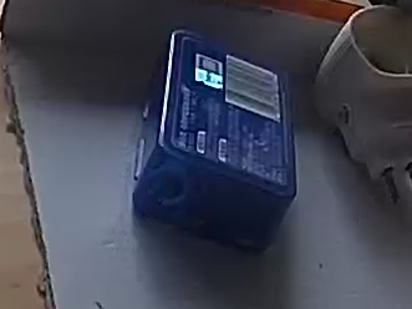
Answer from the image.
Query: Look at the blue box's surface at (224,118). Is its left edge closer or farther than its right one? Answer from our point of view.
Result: Closer.
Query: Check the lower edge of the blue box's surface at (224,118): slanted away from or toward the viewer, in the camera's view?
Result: Toward.
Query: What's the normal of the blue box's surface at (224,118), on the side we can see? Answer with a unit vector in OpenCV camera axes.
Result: (0.37, -0.72, -0.59)
